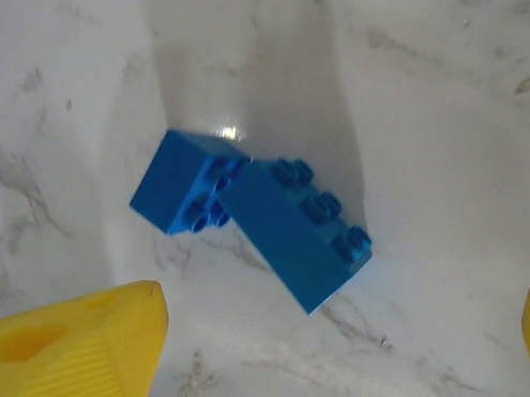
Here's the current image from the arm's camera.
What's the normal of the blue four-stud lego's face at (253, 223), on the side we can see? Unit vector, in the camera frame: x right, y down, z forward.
[-0.42, 0.04, -0.91]

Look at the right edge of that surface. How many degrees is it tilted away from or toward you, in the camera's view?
26 degrees toward

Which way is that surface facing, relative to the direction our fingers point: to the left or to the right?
left

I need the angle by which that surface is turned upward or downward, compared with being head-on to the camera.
6 degrees down

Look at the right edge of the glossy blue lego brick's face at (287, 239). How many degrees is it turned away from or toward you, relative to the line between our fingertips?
14 degrees toward

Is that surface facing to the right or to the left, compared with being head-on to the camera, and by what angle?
22 degrees left

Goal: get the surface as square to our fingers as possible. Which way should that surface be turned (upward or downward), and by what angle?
turn it 29 degrees down

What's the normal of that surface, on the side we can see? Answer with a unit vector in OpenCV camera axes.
[-0.43, 0.04, -0.90]

